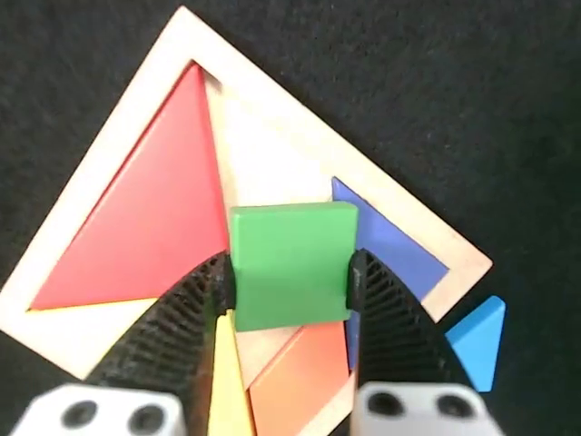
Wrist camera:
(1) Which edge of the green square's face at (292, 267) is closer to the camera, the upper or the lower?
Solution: Upper.
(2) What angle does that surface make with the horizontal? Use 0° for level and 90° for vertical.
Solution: 9 degrees.
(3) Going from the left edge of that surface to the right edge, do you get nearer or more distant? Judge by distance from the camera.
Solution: More distant.
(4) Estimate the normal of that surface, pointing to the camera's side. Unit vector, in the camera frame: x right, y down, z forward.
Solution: x=0.17, y=0.27, z=-0.95
